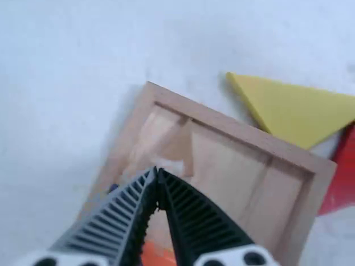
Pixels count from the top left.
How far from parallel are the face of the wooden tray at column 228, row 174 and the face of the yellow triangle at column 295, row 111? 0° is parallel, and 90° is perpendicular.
4°
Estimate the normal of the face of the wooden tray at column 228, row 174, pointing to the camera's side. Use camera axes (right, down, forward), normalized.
x=-0.02, y=-0.14, z=-0.99
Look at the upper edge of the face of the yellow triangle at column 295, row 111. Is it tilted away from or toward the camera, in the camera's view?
away
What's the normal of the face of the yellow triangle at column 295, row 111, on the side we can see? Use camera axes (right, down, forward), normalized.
x=-0.05, y=-0.19, z=-0.98
